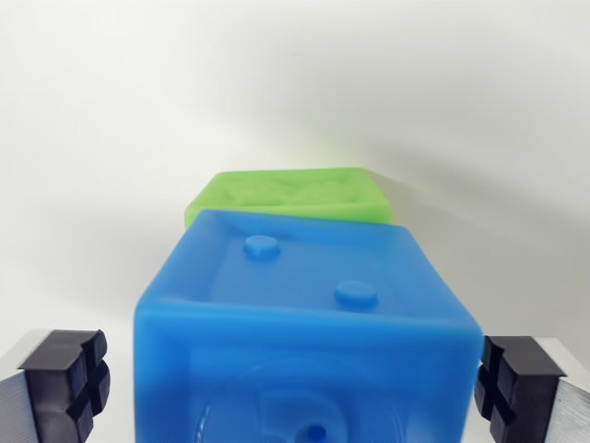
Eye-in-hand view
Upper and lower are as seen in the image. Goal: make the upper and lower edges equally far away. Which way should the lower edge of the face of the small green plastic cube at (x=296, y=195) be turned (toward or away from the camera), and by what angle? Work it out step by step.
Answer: Normal (right, down, forward): (-0.03, -0.95, -0.31)
Result: turn it away from the camera by 75°
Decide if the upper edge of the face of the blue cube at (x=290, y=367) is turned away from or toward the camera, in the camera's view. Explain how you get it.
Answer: Normal (right, down, forward): (0.04, 0.26, -0.97)
Result: toward
